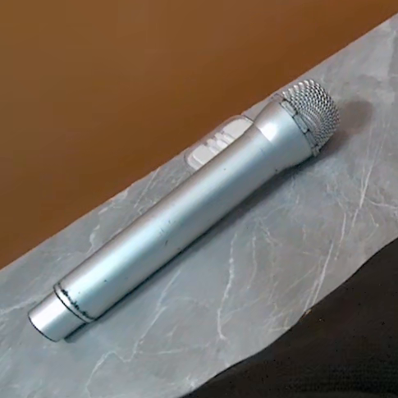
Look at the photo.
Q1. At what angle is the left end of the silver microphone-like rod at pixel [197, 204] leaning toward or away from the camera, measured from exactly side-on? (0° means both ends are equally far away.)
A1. away by 2°

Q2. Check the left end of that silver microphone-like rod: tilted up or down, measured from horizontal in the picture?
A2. down

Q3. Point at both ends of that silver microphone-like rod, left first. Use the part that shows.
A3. [39, 331] and [330, 96]

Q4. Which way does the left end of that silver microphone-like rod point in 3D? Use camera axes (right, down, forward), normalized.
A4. x=-0.77, y=0.64, z=0.02

